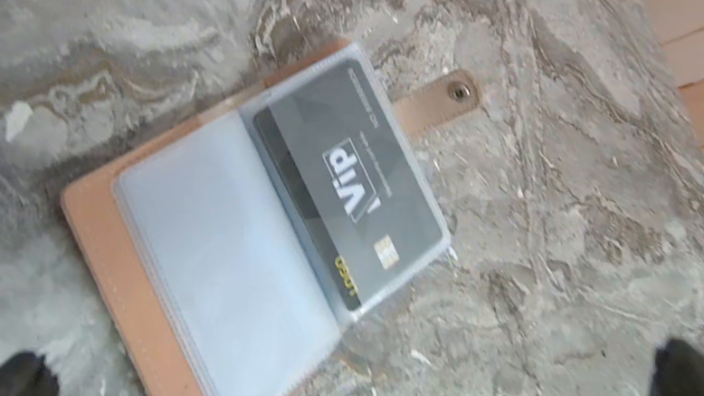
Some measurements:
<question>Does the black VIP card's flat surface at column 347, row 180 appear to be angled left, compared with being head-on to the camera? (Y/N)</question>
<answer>N</answer>
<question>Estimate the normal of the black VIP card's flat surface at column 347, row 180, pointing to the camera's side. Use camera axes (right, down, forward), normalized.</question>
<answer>[0.41, -0.01, -0.91]</answer>
